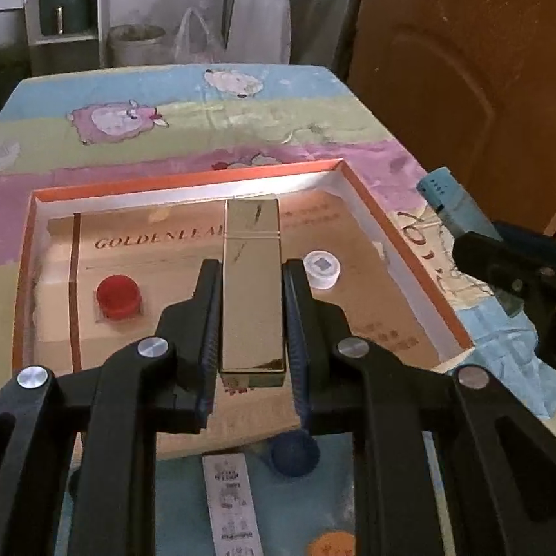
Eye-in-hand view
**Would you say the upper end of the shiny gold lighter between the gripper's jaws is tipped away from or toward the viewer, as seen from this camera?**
away

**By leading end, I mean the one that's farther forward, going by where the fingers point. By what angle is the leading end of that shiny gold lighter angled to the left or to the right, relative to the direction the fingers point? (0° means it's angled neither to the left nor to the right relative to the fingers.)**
left by 2 degrees

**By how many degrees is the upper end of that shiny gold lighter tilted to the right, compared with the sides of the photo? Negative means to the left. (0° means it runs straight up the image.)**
-2

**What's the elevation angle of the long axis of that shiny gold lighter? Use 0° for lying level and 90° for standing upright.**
15 degrees

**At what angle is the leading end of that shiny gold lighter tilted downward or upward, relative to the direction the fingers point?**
up by 36 degrees

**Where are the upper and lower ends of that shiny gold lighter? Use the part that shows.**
(249,199) and (254,387)

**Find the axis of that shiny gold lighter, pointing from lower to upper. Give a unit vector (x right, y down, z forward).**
[-0.06, -0.92, 0.39]

